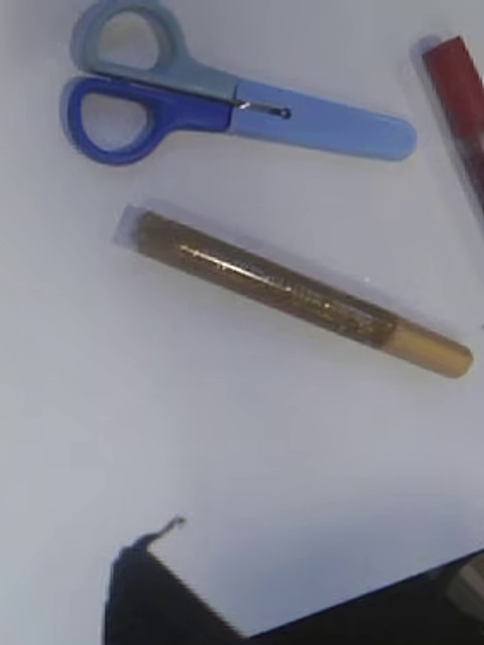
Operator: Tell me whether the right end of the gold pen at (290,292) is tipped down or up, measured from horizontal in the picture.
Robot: Down
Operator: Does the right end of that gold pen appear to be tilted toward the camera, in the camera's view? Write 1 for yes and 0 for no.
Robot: 0
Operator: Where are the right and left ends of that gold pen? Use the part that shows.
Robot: (470,367) and (132,225)
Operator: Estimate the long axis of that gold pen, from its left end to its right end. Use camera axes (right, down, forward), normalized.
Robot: x=0.84, y=0.38, z=0.39
